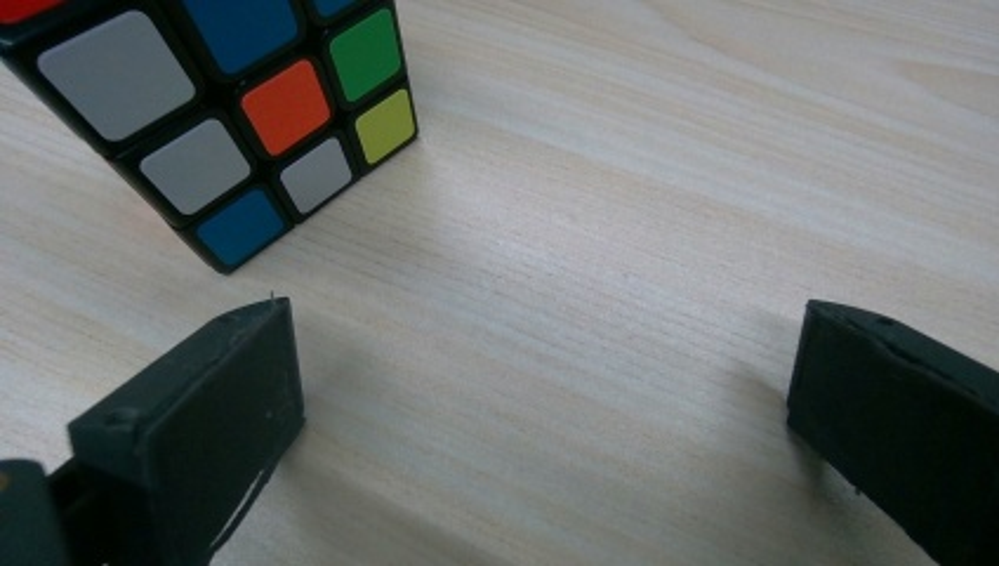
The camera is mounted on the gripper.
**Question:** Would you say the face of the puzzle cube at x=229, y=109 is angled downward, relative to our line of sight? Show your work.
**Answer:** Normal (right, down, forward): (0.73, 0.60, -0.33)
Result: yep

